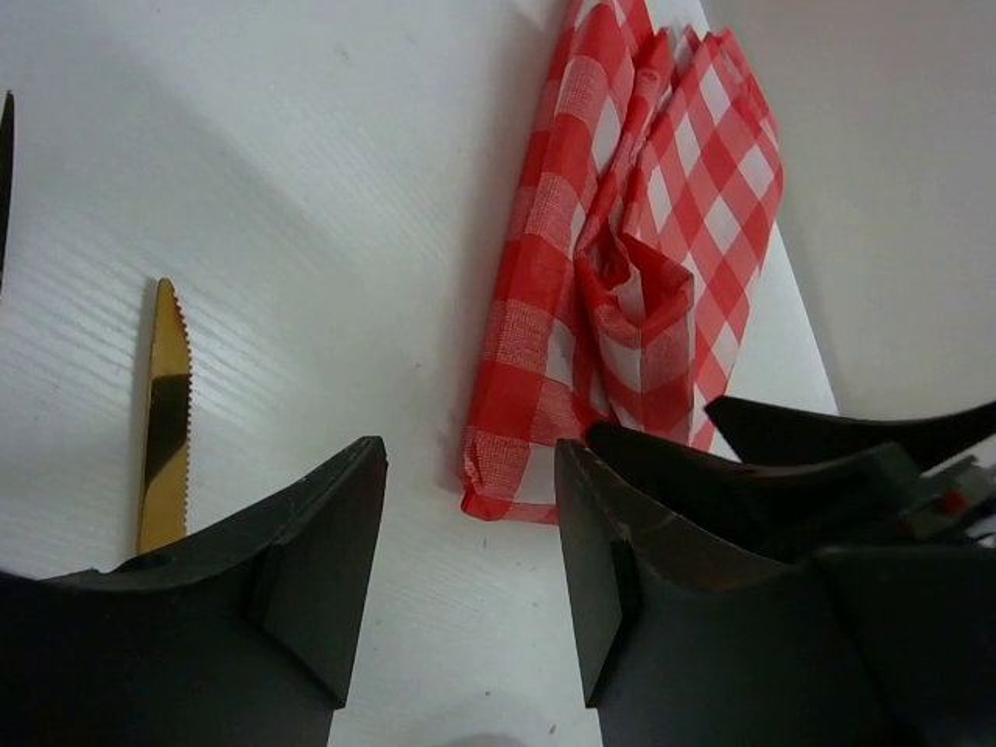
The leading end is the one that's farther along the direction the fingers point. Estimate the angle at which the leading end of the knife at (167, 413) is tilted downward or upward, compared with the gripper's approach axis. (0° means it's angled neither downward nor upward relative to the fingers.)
39 deg up
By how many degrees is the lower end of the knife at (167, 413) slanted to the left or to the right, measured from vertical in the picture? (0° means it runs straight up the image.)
2 deg left
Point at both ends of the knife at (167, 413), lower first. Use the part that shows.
(163, 551) and (171, 279)
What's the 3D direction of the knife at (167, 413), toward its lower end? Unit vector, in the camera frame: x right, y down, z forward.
[-0.04, 1.00, -0.01]
